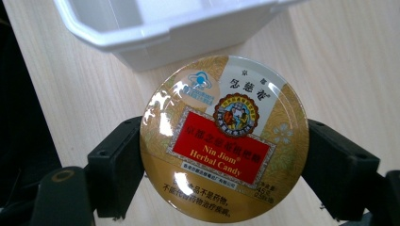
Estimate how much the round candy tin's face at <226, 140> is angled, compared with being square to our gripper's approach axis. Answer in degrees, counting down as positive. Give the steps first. Normal (right, down, forward): x=-0.03, y=0.08, z=-1.00
Fingers: x=-0.01, y=-0.31, z=0.95
Result: -13
